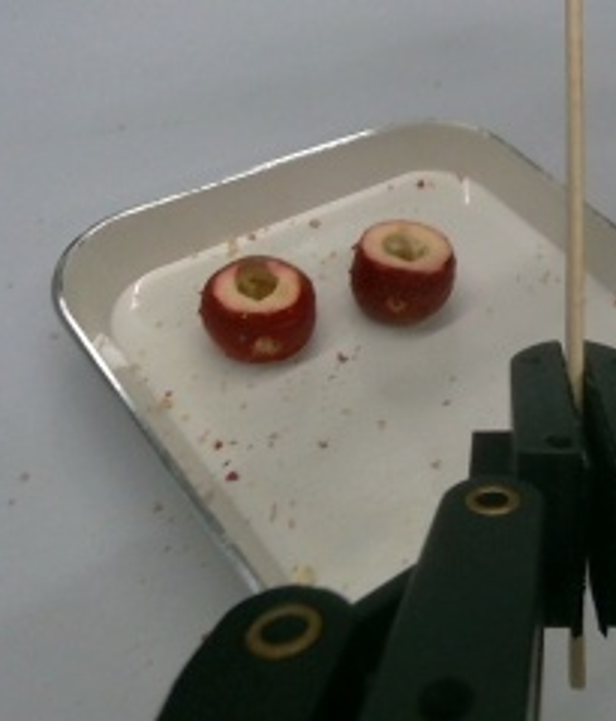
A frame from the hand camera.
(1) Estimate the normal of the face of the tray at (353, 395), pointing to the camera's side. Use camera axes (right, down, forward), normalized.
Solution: x=-0.04, y=-0.62, z=-0.78
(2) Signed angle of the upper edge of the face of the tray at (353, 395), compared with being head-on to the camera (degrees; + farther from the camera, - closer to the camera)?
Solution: 36
